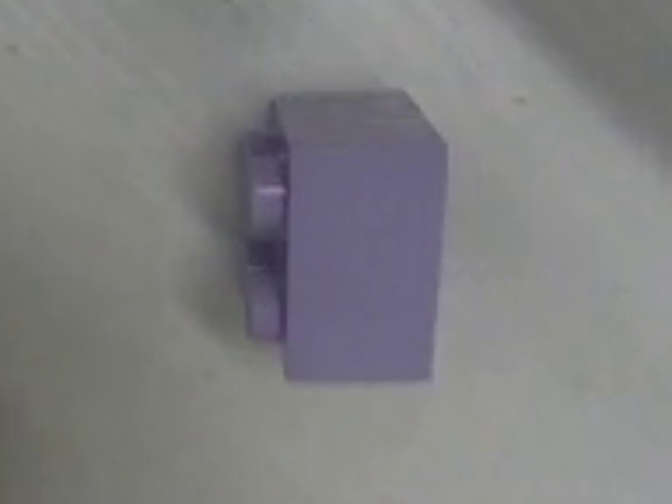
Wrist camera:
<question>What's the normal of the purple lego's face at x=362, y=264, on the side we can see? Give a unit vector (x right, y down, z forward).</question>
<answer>x=0.13, y=0.29, z=-0.95</answer>
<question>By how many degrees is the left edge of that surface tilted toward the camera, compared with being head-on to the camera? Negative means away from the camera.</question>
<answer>9</answer>
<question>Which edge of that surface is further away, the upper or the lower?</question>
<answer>the lower edge</answer>
